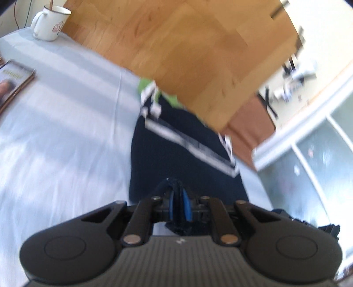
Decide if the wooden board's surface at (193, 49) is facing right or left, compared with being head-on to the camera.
Right
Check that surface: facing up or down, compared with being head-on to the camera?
Down
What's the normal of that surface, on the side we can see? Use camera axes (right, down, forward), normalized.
[0.14, 0.69, -0.71]
